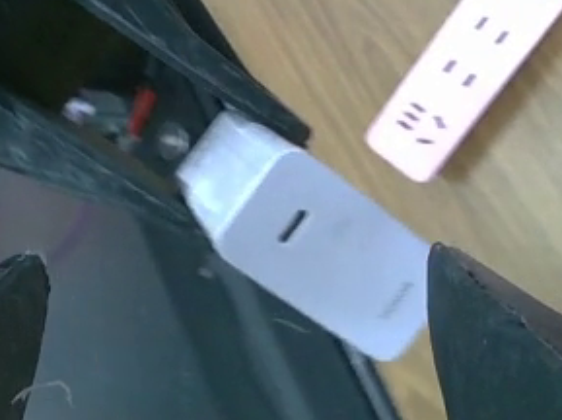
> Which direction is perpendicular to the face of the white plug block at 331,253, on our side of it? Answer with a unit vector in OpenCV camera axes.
[0.22, 0.21, -0.95]
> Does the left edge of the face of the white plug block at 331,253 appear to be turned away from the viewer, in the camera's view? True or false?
False
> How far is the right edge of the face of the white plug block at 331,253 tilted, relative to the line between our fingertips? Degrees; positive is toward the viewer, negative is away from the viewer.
-12
